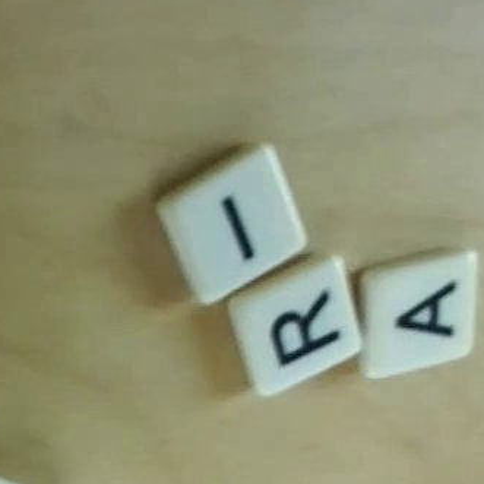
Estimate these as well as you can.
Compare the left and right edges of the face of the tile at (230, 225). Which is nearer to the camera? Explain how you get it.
Normal (right, down, forward): (0.42, 0.26, -0.87)
Result: left
